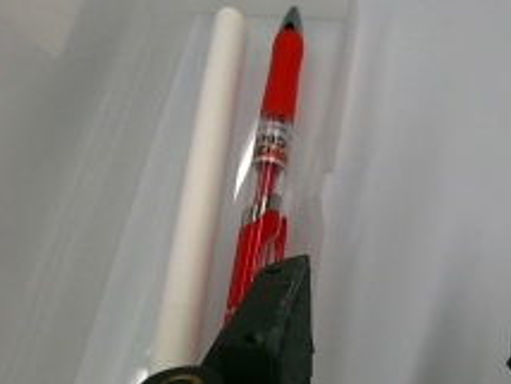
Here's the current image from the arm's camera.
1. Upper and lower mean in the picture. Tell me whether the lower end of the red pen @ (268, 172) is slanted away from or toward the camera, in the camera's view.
Toward.
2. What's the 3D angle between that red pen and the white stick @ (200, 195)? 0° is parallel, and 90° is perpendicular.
3°.
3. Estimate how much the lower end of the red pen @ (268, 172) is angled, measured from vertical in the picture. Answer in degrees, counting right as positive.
-10
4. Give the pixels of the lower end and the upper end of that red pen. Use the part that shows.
(242, 325) and (297, 8)
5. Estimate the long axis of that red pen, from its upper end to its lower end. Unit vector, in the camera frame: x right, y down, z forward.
(-0.17, 0.87, -0.47)
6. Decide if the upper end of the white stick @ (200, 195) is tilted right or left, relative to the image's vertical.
Right.
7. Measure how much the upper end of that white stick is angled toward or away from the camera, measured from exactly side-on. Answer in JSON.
{"direction": "away", "degrees": 32}
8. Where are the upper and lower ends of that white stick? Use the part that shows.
(234, 8) and (169, 375)
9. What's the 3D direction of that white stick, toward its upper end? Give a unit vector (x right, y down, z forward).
(0.12, -0.86, 0.49)
